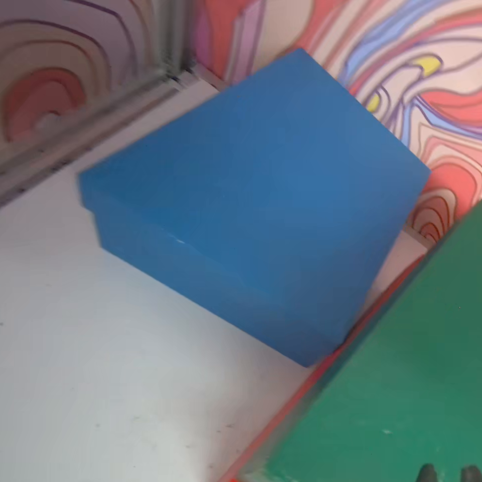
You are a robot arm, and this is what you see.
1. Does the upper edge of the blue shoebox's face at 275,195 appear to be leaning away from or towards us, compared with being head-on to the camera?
Away
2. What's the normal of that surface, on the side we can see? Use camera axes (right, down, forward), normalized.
(0.17, -0.49, -0.85)
